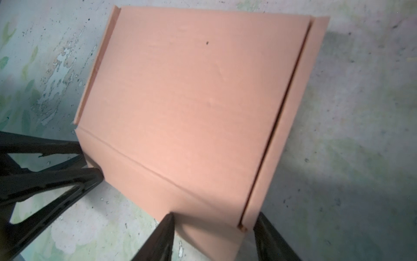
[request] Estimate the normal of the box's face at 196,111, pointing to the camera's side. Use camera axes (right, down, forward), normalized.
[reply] x=-0.38, y=-0.15, z=-0.91
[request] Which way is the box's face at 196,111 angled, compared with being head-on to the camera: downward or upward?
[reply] Up.
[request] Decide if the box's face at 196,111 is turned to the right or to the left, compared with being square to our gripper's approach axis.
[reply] Left.
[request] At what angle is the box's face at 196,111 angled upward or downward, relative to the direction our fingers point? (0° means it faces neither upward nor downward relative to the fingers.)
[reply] 34 degrees up.
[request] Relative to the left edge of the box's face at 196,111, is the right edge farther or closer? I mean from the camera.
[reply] Closer.
